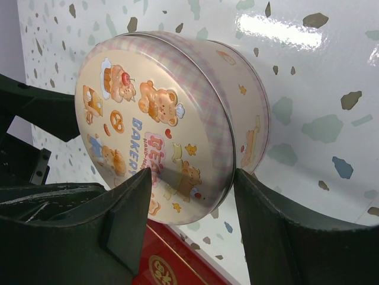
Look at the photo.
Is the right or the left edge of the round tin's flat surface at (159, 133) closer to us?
Right.
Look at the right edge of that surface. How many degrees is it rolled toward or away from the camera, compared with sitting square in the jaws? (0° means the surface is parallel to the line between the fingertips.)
Toward by 33°.
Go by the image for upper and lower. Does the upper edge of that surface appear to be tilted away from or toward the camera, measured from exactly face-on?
Toward.
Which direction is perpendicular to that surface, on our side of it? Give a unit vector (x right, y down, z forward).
[-0.57, 0.36, -0.74]
